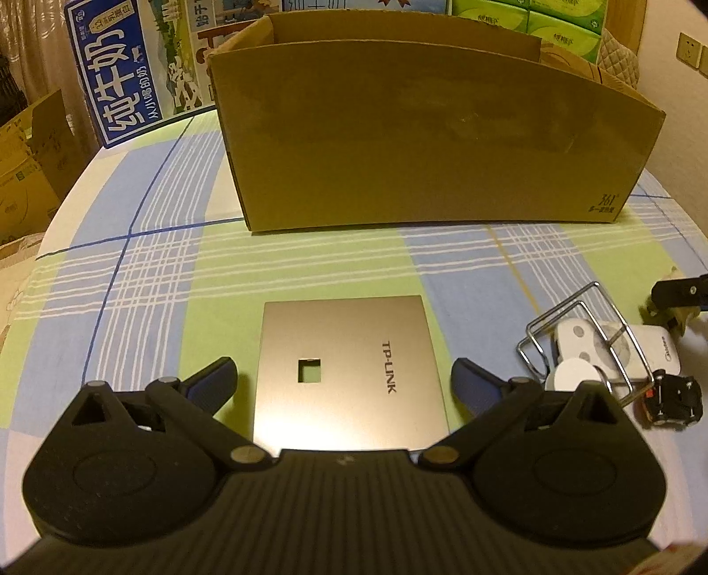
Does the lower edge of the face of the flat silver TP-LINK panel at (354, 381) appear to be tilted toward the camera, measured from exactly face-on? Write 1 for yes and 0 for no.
1
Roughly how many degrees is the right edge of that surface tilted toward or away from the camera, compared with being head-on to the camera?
1° away from the camera
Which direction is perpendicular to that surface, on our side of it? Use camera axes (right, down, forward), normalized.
[0.01, -0.63, -0.78]
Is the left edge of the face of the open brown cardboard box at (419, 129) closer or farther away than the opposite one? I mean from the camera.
Closer
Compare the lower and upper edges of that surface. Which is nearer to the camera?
The upper edge
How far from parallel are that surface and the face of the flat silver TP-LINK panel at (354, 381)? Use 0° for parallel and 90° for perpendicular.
87°
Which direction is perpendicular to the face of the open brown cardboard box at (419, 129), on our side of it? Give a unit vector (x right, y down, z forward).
[0.09, 0.81, -0.58]
